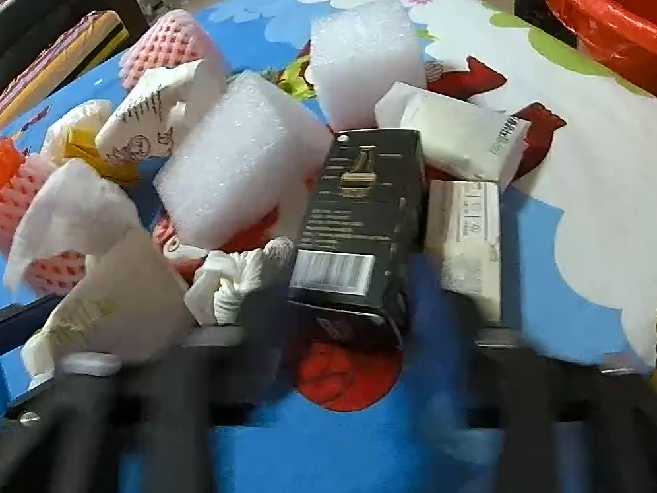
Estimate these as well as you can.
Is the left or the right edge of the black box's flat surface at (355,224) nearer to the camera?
right
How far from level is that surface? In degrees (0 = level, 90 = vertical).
3 deg
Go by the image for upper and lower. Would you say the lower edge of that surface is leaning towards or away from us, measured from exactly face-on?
towards
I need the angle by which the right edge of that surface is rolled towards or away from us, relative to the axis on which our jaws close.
11 deg towards
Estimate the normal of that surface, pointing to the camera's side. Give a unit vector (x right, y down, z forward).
[-0.23, -0.52, -0.82]
